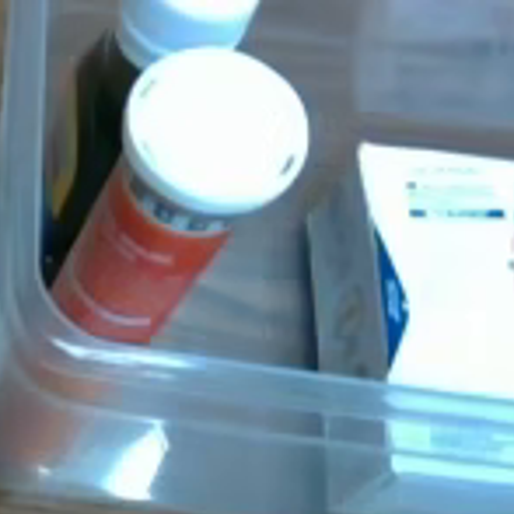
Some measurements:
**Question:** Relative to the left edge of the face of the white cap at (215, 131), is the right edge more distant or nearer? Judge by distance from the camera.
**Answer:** More distant.

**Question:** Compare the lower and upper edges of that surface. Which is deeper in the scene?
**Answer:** The upper edge.

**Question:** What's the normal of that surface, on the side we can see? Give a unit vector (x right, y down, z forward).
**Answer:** [0.36, -0.51, -0.78]

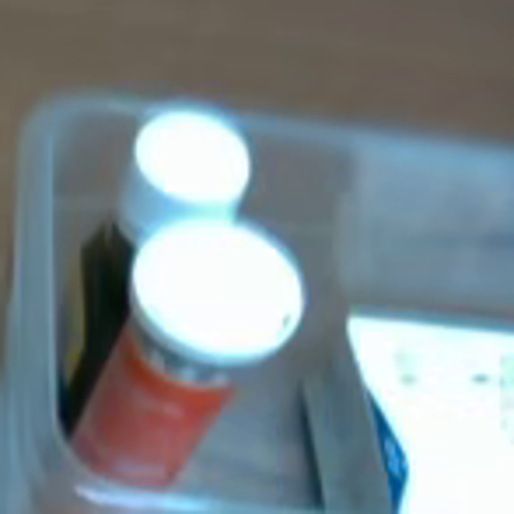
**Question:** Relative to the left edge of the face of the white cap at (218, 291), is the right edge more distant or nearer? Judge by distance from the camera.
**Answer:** More distant.

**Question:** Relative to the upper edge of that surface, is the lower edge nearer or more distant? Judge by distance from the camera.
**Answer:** Nearer.

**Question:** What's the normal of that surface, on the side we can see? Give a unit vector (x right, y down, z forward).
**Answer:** [0.31, -0.62, -0.72]

